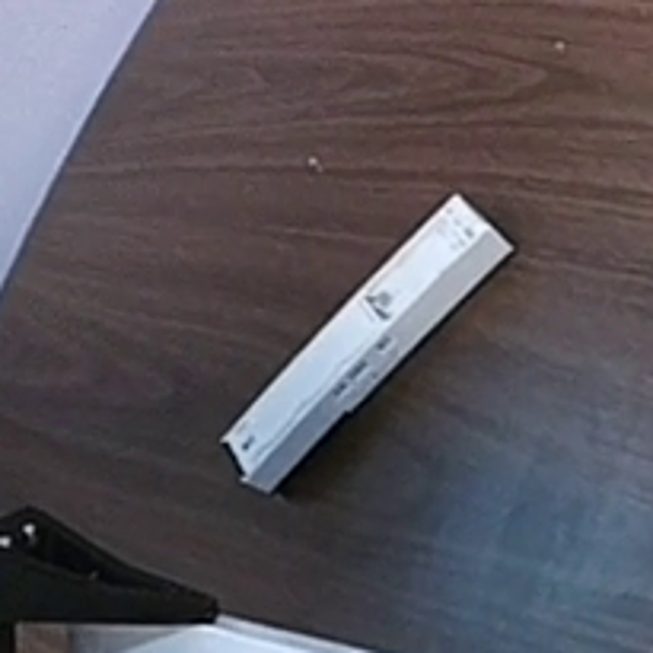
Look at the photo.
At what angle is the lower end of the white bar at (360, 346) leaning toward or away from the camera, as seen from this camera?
Away by 7 degrees

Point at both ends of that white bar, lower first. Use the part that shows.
(238, 475) and (487, 222)

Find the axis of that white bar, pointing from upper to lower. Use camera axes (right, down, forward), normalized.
[-0.69, 0.71, 0.13]

